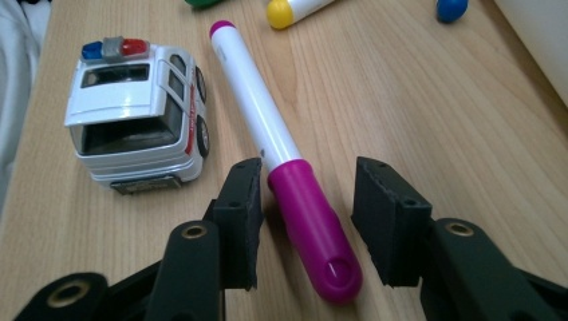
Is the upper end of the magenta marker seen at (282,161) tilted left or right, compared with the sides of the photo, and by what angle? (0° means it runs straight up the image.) 25° left
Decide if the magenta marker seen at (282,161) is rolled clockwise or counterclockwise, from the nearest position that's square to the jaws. counterclockwise
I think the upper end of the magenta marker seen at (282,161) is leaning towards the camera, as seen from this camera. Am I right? no
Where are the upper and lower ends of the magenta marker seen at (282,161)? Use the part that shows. (218,21) and (347,302)
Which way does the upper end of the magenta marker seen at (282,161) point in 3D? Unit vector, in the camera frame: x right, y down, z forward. [-0.38, -0.82, 0.43]
